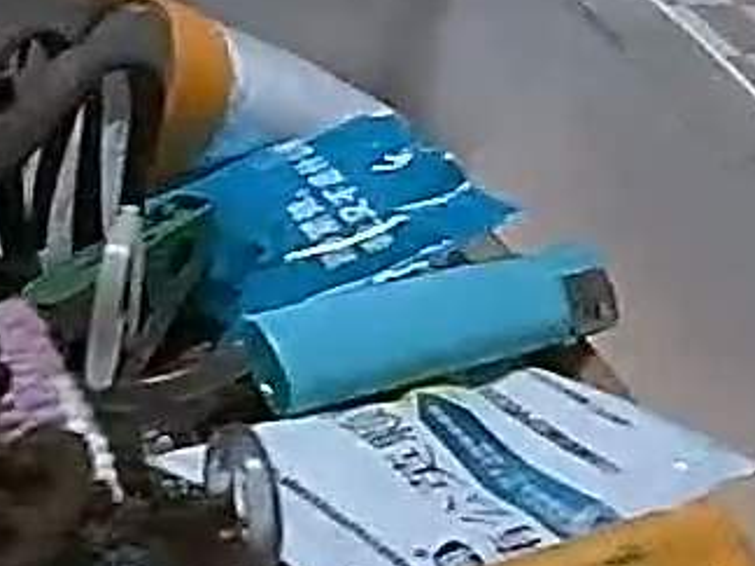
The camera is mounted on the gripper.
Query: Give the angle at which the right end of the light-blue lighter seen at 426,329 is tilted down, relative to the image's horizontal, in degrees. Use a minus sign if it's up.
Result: -12
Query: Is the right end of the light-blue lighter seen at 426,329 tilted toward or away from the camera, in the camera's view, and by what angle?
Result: 38° away
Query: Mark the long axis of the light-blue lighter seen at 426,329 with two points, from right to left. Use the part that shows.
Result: 613,289 and 238,370
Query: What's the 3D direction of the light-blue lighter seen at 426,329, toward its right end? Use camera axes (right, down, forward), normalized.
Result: [0.80, -0.16, 0.58]
